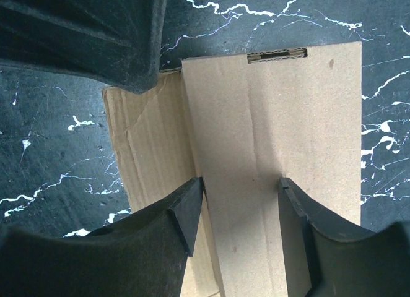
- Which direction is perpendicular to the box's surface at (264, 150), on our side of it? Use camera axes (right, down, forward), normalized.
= x=0.03, y=0.28, z=-0.96
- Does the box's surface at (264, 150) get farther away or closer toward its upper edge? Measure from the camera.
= Closer.
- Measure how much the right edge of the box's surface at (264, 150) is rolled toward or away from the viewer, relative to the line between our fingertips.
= 10° away.
